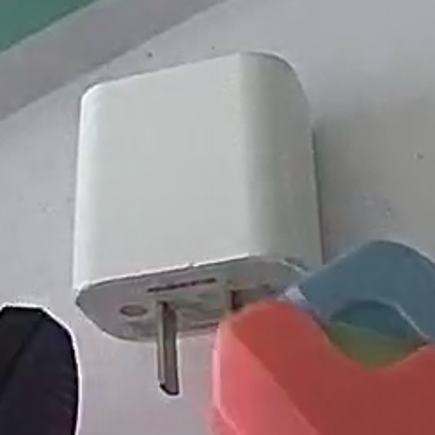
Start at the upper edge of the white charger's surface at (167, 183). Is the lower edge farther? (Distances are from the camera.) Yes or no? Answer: No
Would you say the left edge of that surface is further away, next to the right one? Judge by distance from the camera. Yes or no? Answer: Yes
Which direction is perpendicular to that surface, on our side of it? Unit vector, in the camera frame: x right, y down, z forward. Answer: (-0.31, -0.43, -0.84)
